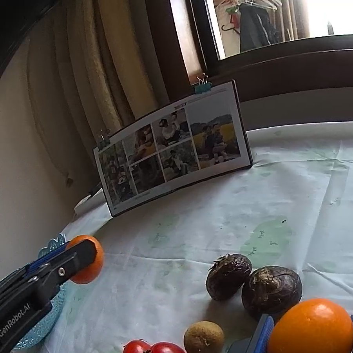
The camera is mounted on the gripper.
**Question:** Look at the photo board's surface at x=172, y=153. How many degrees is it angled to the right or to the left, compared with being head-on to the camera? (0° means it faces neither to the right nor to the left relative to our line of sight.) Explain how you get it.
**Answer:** Normal (right, down, forward): x=-0.41, y=0.15, z=-0.90
Result: left by 26 deg

